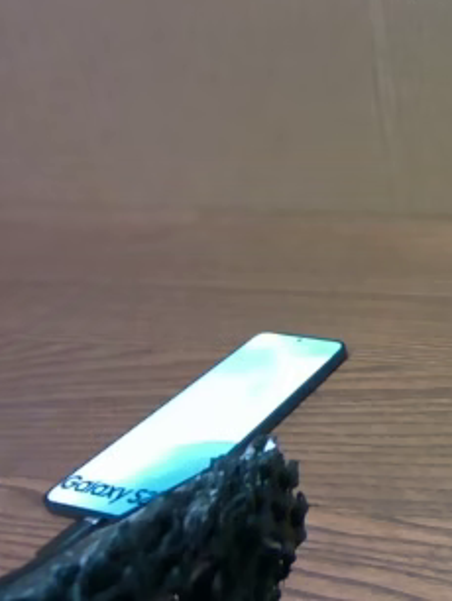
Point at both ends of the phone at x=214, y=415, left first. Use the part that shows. x=59, y=521 and x=334, y=332
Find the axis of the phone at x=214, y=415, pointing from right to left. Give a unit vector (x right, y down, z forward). [-0.76, 0.46, -0.46]
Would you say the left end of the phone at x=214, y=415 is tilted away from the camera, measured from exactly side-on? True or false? False
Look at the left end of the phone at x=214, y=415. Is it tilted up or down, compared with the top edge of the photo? Down
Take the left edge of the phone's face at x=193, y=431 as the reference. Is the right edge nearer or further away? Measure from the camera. Nearer
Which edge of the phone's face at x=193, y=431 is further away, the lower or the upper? Upper
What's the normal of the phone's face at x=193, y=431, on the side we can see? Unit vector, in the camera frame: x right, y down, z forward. [-0.28, -0.87, -0.41]
